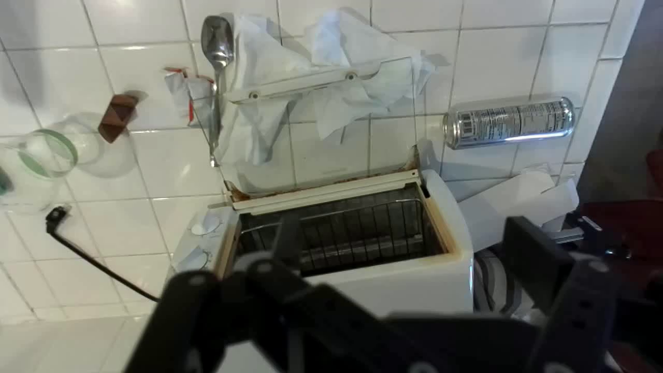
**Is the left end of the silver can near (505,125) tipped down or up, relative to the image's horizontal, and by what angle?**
Down by 6 degrees

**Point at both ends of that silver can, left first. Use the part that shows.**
(443,132) and (575,117)

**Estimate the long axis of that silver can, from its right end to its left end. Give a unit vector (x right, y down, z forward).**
(-0.99, 0.11, 0.00)

